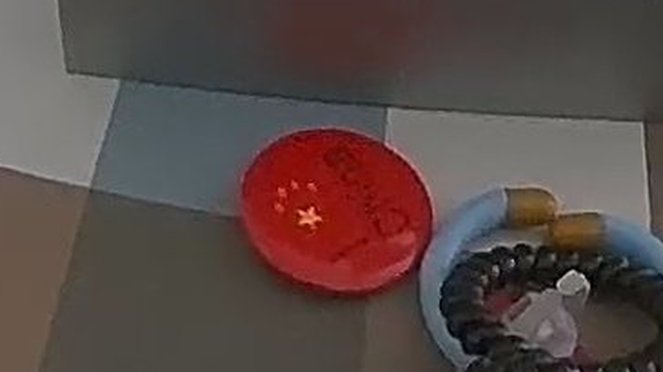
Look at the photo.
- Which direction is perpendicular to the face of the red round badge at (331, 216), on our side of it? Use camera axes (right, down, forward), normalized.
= (0.17, -0.53, -0.83)
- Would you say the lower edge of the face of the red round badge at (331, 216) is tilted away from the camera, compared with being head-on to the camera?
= No.
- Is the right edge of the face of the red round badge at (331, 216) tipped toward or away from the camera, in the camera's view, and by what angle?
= Away from the camera by 12°.
